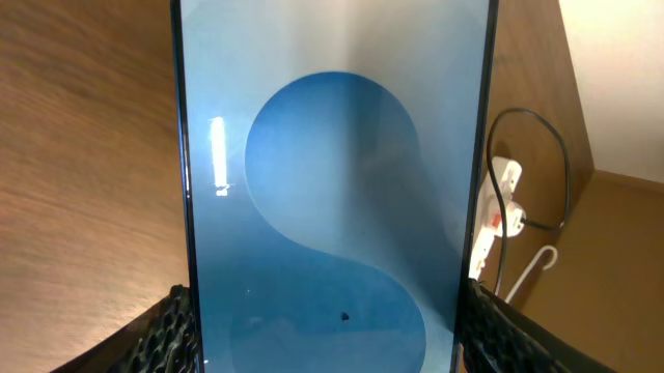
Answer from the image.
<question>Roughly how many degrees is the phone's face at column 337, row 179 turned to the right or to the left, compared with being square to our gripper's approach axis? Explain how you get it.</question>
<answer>Normal (right, down, forward): x=0.11, y=0.19, z=-0.98
Fingers: x=0.01, y=-0.44, z=0.90
Result: right by 7 degrees</answer>
